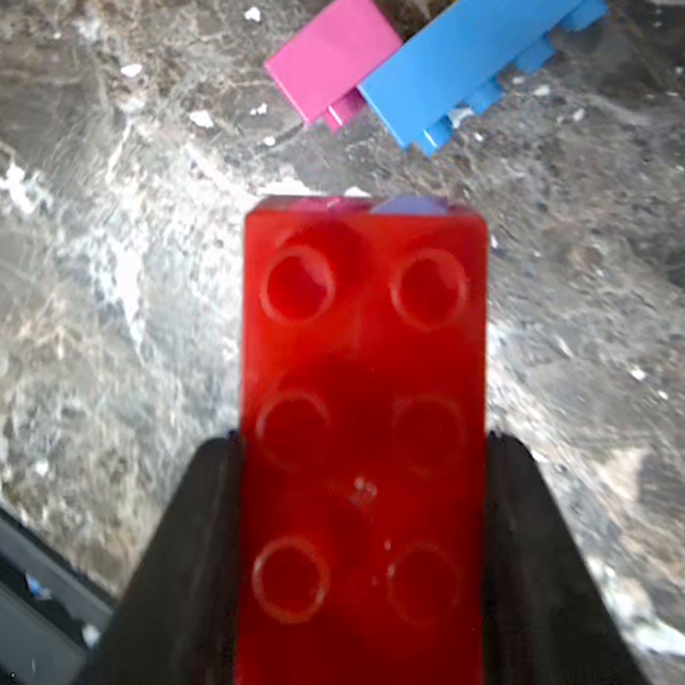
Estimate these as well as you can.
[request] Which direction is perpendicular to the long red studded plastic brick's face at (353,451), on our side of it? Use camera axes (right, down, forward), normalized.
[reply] (-0.04, 0.23, -0.97)
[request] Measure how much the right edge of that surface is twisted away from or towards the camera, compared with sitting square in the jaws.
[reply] 2° towards
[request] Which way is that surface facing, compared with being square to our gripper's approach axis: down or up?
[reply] Up
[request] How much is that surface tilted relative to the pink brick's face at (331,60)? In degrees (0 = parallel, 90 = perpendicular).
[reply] 10°
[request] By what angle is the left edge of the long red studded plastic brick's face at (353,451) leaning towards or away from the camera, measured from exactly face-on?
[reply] 2° away
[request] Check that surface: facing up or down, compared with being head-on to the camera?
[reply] Down
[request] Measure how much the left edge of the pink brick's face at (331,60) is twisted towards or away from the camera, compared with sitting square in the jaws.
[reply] 8° away
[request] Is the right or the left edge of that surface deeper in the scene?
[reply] Left
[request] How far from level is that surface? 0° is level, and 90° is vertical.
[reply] 1°
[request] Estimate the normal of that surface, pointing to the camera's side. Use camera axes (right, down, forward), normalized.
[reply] (-0.15, 0.35, -0.93)
